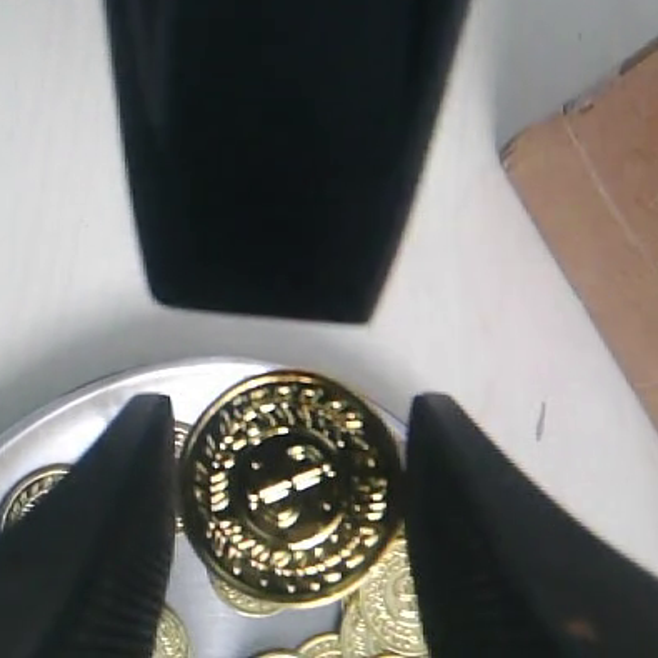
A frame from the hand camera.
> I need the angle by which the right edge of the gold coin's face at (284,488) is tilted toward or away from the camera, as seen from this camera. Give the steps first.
Normal (right, down, forward): x=0.06, y=0.09, z=-0.99
Result: 0°
